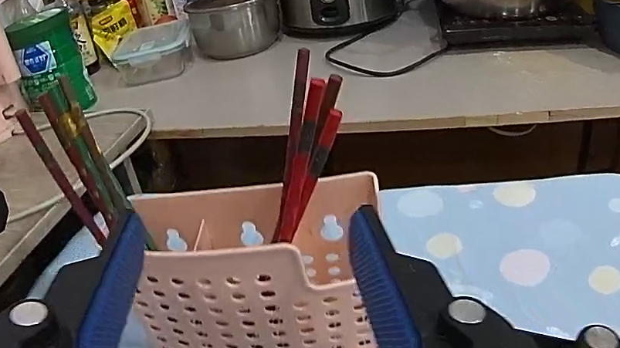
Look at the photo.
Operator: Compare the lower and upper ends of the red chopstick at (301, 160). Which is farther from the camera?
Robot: the lower end
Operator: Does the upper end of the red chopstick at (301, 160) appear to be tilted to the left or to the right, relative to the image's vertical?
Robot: to the right
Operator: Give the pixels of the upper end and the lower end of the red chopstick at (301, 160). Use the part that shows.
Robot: (319, 78) and (282, 242)
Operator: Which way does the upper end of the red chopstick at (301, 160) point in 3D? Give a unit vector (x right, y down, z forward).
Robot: x=0.19, y=-0.79, z=-0.58
